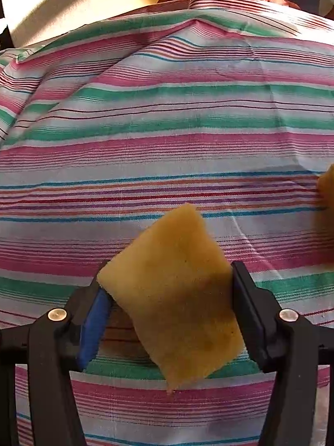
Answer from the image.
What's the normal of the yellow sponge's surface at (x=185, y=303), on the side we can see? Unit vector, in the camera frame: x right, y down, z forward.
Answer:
x=0.05, y=-0.15, z=-0.99
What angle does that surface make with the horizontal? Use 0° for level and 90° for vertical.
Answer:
15°.
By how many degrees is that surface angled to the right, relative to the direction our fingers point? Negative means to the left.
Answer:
5
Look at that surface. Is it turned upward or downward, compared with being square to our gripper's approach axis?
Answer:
Upward.
